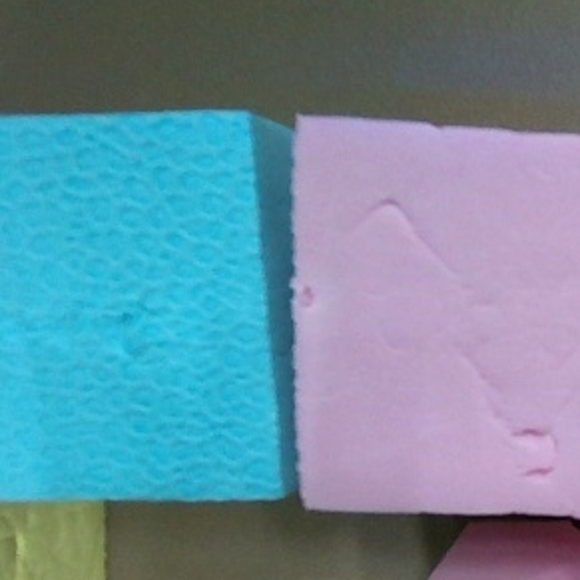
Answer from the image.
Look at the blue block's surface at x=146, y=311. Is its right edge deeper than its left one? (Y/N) N
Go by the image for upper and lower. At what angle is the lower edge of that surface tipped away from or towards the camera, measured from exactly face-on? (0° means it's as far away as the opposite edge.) 3° away
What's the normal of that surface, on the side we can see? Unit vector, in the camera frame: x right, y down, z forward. x=-0.43, y=0.00, z=-0.90
